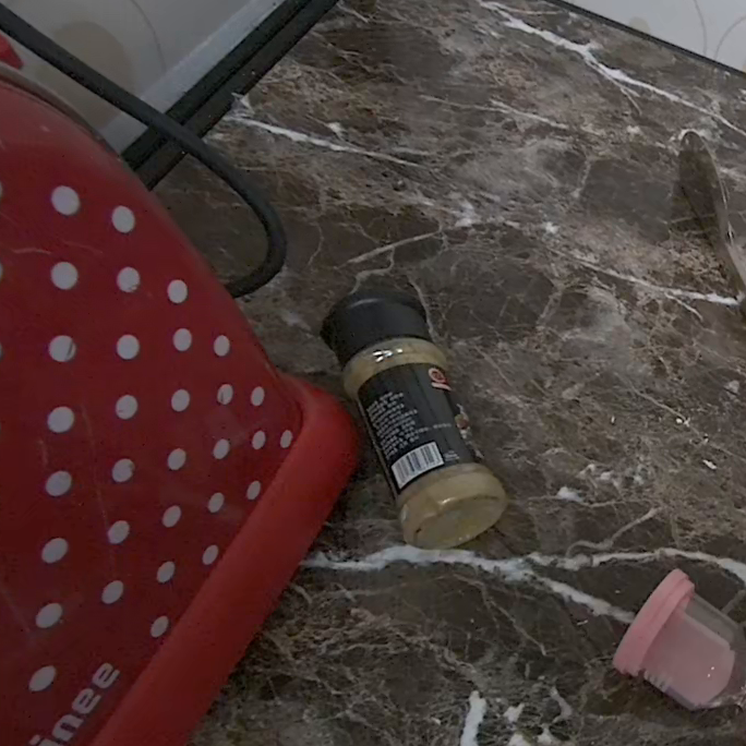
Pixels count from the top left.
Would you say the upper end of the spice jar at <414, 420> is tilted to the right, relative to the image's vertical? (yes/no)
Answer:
no
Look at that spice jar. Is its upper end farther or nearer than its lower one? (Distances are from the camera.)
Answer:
farther
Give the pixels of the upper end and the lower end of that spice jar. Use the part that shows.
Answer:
<360, 290> and <464, 542>
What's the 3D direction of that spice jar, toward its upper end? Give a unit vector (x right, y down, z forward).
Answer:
(-0.27, -0.78, 0.57)
